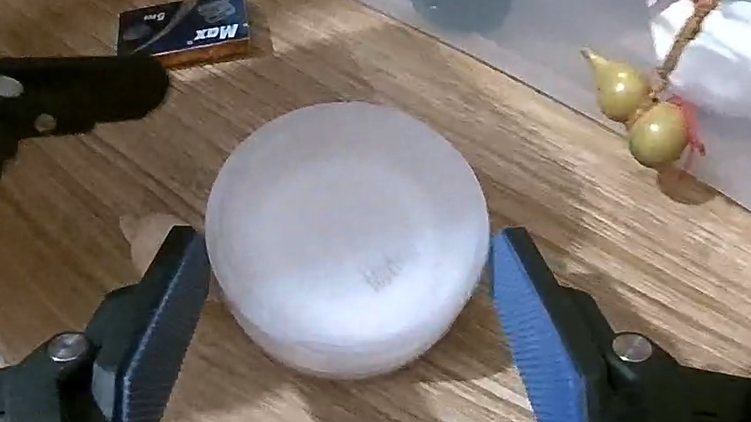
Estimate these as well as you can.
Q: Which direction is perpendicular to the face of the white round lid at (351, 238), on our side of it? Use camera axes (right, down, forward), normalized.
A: (0.05, -0.41, -0.91)
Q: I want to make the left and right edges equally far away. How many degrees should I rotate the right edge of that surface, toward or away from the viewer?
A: Turn it 1° toward the viewer.
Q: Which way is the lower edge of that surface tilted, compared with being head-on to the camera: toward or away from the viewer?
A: Toward.
